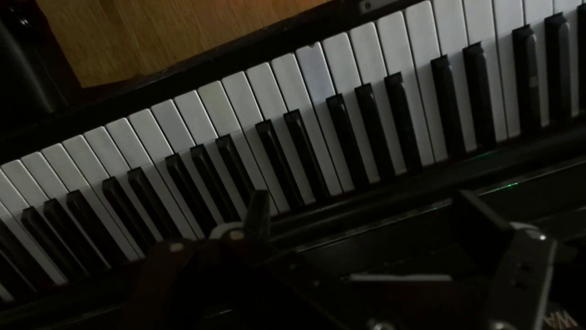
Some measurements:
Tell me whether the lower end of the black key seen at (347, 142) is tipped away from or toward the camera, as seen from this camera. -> Away.
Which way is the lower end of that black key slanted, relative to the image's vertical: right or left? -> Right.
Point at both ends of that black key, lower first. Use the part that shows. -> (362, 188) and (332, 96)
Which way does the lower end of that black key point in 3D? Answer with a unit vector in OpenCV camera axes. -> x=0.35, y=0.85, z=0.39
